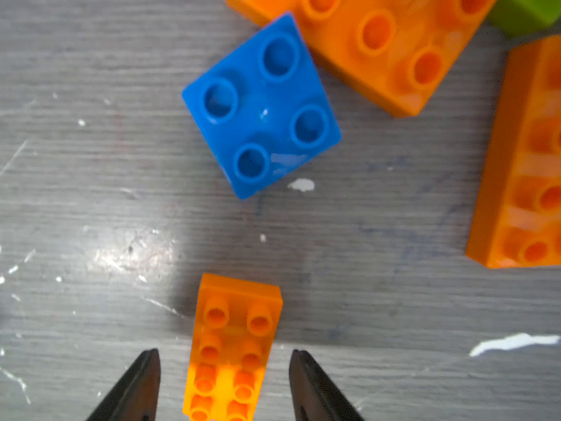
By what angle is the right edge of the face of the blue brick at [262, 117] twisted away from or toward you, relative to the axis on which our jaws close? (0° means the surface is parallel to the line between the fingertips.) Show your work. Normal (right, down, forward): (0.15, 0.22, -0.96)
Line between the fingertips: (0.98, 0.01, 0.18)
Result: Toward me by 1°
